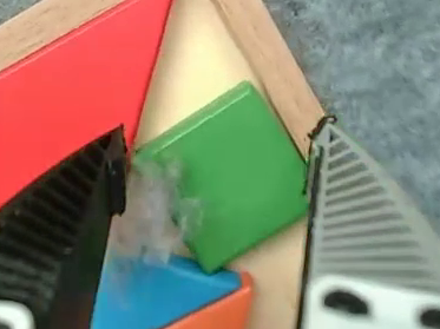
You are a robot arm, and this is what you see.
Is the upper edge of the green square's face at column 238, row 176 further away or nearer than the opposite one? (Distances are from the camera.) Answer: nearer
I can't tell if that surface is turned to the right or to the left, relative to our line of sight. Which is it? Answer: to the right
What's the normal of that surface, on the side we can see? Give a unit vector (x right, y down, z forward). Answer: (0.11, 0.28, -0.95)
